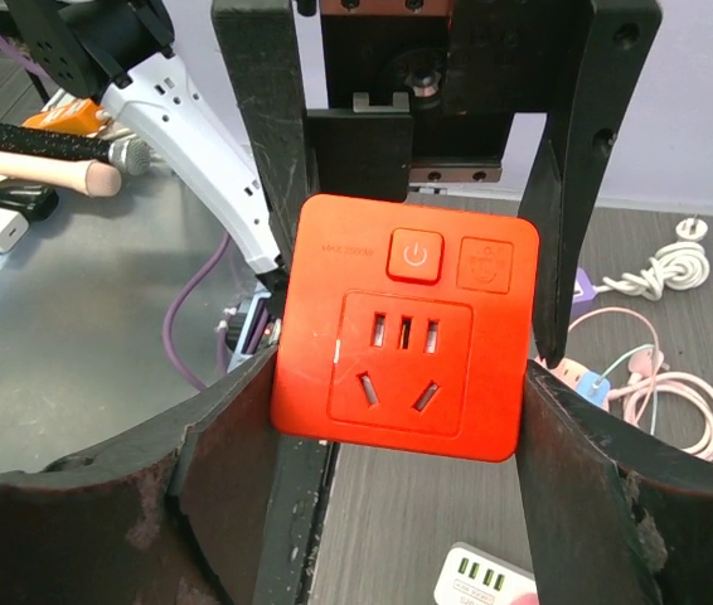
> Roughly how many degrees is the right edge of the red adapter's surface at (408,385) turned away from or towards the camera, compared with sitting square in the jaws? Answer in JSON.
{"direction": "none", "degrees": 0}
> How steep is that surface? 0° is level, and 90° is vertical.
29°.
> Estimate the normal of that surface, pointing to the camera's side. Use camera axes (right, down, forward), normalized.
[-0.10, -0.13, -0.99]
